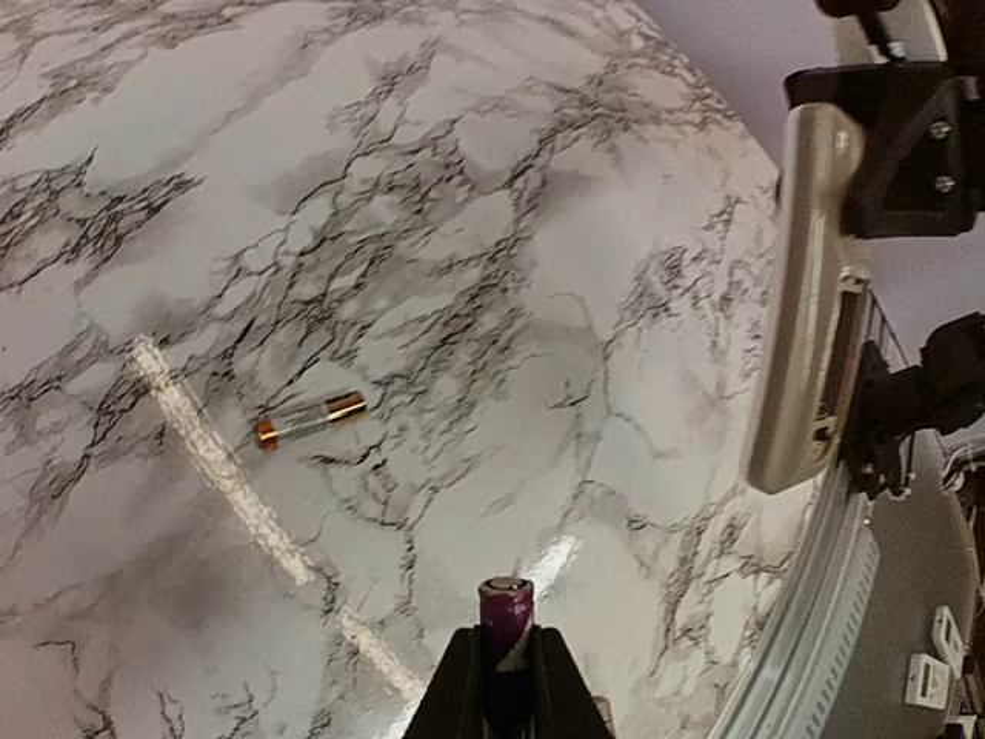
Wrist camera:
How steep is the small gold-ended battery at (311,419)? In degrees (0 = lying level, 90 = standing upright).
1°.

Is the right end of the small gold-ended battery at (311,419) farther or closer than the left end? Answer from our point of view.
Farther.

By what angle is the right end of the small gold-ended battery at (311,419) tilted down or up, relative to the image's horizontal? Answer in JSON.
{"direction": "up", "degrees": 19}

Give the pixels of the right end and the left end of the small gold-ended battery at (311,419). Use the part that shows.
(365,401) and (257,437)

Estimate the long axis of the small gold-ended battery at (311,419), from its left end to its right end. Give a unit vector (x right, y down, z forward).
x=0.80, y=-0.27, z=0.53

